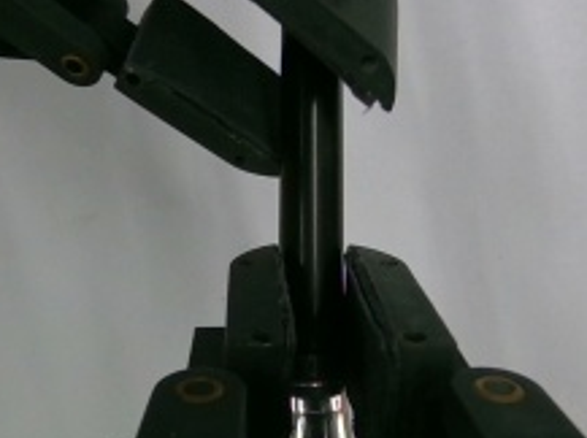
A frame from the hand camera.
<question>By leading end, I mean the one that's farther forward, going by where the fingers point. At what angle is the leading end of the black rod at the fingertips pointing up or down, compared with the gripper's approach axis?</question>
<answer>up by 68°</answer>
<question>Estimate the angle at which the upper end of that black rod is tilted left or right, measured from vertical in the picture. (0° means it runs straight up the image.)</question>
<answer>left by 2°</answer>
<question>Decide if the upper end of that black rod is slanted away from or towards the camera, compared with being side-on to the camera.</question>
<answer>away</answer>
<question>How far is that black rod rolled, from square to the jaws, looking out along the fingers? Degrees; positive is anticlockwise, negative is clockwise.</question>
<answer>2</answer>
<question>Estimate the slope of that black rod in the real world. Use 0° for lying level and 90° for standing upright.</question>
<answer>6°</answer>
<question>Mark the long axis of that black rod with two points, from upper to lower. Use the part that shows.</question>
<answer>(305, 34) and (319, 382)</answer>
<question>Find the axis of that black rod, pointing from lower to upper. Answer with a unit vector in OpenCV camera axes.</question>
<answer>[-0.04, -0.99, 0.13]</answer>
